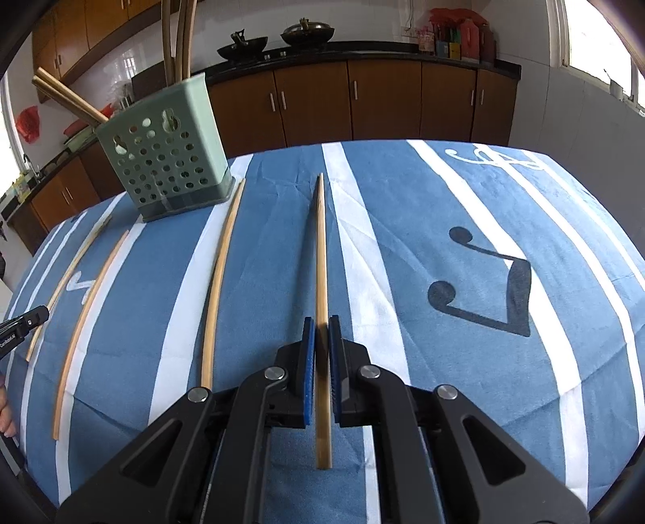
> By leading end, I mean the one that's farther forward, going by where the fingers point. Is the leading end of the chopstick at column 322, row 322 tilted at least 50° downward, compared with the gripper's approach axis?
No
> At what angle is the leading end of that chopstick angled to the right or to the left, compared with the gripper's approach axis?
1° to the left
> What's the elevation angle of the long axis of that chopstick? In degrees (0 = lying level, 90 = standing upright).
3°
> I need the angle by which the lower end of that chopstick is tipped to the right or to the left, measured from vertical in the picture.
1° to the right
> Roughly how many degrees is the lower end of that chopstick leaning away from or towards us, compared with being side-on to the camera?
48° towards us
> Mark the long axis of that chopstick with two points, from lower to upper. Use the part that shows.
column 323, row 469 and column 320, row 173
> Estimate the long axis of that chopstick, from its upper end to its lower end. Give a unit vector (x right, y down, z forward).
[0.01, 0.70, -0.72]
